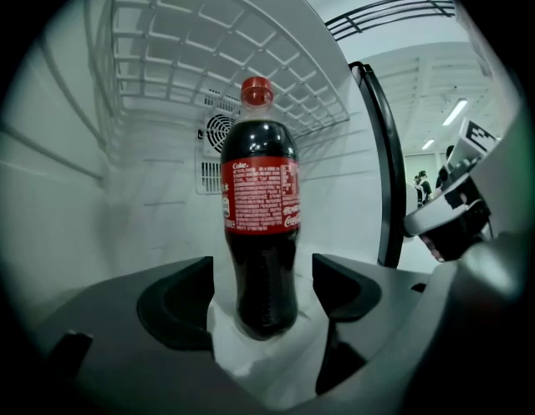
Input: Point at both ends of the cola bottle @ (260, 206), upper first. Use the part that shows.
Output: (256, 77) and (268, 339)
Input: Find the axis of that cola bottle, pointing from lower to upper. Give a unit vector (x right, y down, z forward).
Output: x=-0.05, y=-1.00, z=0.02
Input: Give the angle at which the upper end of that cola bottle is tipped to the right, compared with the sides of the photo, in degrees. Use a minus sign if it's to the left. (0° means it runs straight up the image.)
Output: -3
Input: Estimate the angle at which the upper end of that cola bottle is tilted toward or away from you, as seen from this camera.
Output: 5 degrees away
